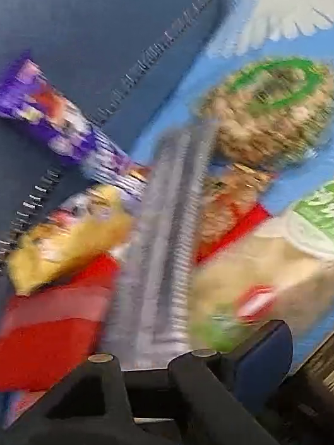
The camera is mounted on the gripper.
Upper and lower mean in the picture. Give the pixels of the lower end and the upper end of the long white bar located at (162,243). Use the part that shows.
(141,375) and (195,113)
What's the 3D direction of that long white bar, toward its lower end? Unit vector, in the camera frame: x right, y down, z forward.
[-0.17, 0.71, -0.69]
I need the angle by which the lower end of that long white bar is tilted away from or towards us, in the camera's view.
Towards by 45 deg
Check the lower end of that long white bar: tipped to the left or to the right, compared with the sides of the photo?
Left
